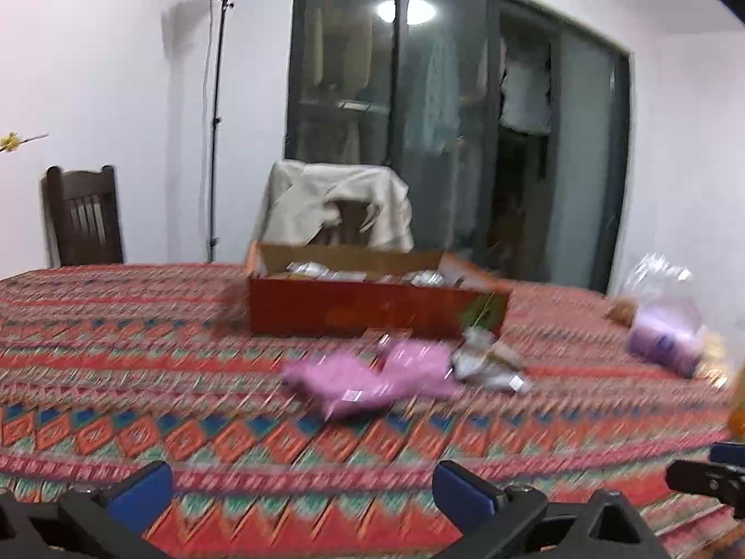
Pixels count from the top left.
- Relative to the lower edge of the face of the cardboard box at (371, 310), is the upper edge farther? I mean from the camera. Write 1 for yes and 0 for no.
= 0
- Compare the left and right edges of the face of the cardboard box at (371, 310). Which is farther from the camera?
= the right edge
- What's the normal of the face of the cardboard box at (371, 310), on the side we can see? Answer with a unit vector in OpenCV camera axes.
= x=0.24, y=0.31, z=-0.92
